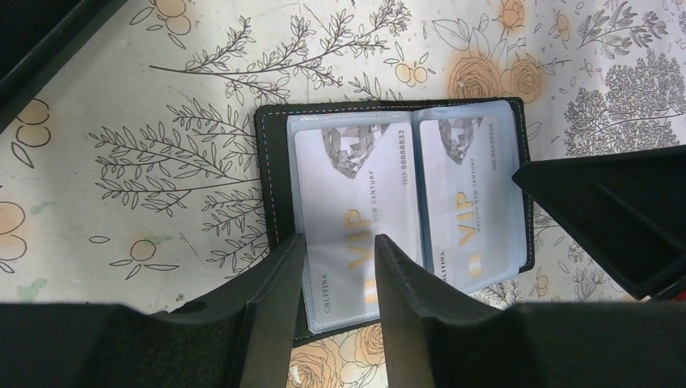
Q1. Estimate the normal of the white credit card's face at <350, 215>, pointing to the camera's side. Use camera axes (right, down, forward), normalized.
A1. (0.30, 0.12, -0.95)

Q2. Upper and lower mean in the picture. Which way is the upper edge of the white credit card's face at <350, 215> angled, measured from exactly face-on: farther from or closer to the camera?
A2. closer

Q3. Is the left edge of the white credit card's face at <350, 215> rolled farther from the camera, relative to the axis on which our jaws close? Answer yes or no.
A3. no

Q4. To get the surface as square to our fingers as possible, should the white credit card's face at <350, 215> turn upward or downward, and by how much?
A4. turn it down by 42°

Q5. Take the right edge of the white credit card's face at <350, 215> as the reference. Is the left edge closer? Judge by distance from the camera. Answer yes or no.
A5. yes

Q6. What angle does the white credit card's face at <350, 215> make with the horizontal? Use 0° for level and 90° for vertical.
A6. 8°

